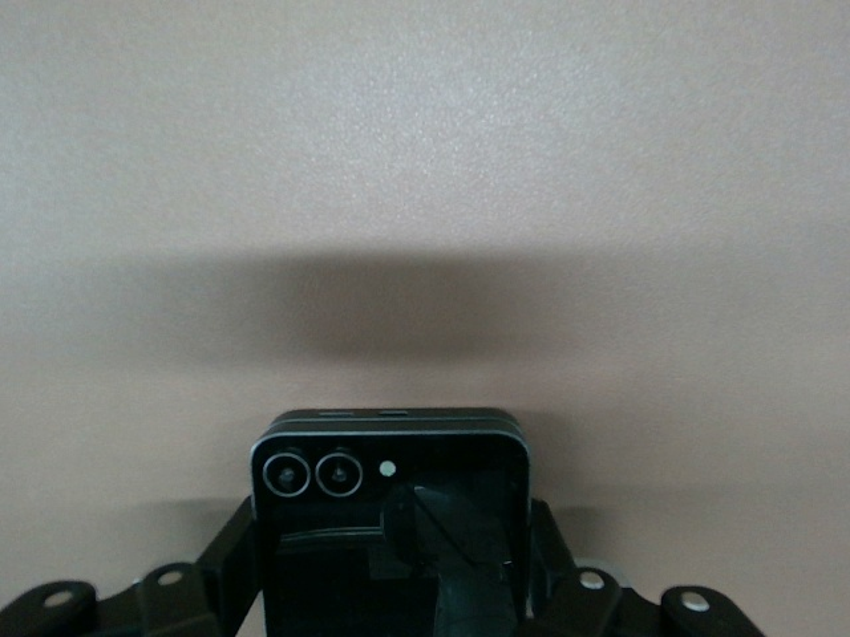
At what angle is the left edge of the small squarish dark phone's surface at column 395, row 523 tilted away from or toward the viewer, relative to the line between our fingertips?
0°
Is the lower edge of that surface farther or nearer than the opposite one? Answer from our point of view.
Farther
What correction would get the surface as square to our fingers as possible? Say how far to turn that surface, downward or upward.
Turn it 1° up
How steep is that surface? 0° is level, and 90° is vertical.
6°
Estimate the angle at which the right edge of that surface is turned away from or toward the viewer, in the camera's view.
4° toward
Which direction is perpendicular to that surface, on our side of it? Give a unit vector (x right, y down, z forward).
x=-0.01, y=0.09, z=-1.00
